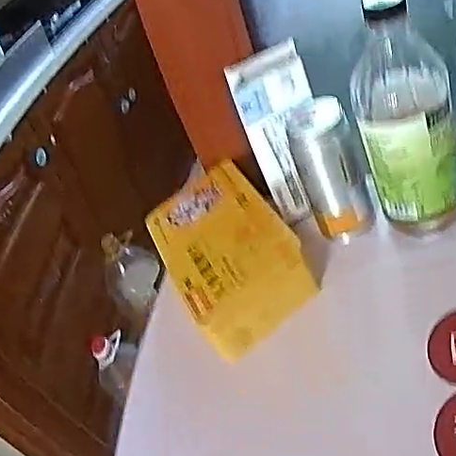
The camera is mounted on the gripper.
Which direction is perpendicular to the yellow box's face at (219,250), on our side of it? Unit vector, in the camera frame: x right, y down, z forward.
x=-0.42, y=-0.70, z=-0.58

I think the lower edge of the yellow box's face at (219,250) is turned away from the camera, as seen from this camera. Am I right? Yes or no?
no

